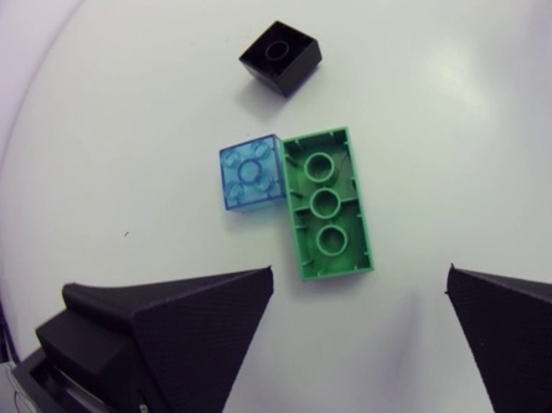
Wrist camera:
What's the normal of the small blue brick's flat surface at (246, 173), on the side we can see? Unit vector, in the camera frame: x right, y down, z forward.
[-0.35, -0.08, -0.93]
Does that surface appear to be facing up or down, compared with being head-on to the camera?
Up
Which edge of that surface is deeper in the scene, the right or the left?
The left edge
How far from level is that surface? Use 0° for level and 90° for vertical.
1°
